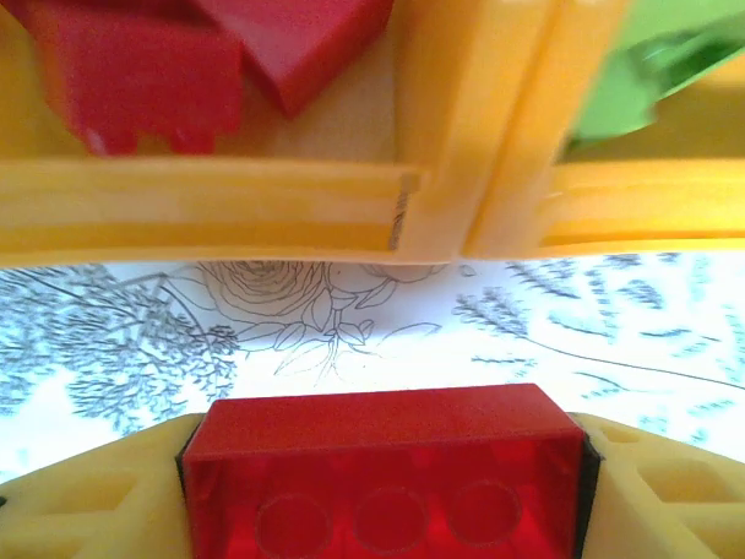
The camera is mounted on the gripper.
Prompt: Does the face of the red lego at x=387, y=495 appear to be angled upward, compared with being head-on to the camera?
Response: Nope

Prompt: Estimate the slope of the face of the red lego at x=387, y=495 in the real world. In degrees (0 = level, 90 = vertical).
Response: 2°

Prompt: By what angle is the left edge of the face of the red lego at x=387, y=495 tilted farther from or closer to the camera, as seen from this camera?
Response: 7° closer

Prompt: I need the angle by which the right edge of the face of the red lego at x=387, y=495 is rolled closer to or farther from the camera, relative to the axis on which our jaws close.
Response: 6° farther

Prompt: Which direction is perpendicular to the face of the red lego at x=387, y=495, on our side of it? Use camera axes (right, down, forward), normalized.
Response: x=0.08, y=0.10, z=-0.99

